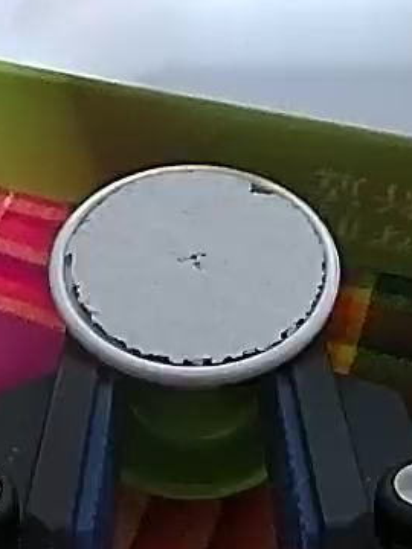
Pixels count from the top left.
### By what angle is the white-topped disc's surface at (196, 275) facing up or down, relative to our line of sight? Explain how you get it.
Normal (right, down, forward): (-0.01, -0.64, -0.77)
Result: up by 40 degrees

